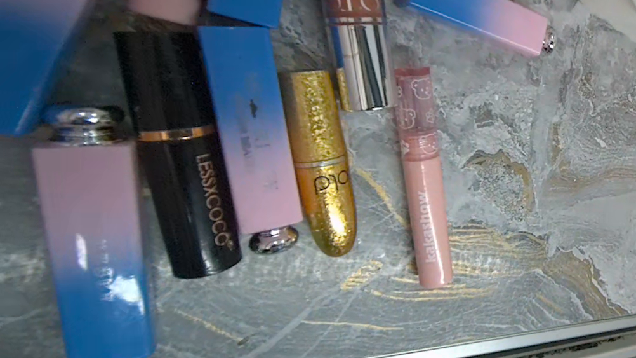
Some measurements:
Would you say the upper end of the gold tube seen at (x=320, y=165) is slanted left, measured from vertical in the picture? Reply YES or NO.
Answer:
YES
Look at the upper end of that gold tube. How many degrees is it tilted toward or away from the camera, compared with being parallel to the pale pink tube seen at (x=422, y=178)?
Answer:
Away from the camera by 2 degrees.
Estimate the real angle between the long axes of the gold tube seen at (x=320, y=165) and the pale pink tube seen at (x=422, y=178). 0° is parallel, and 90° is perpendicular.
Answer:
2 degrees.
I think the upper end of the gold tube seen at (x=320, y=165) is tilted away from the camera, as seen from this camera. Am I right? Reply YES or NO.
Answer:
NO
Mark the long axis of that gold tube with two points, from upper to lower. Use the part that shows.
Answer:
(x=302, y=71) and (x=338, y=256)
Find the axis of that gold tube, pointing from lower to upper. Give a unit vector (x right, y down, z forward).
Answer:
x=-0.18, y=-0.96, z=-0.22
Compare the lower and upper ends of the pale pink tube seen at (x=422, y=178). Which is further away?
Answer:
The lower end.
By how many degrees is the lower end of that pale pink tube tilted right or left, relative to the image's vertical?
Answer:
Right by 7 degrees.
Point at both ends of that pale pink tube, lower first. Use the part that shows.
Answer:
(x=435, y=288) and (x=409, y=68)
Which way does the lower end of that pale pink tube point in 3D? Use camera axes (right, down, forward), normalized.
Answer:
x=0.17, y=0.95, z=0.25
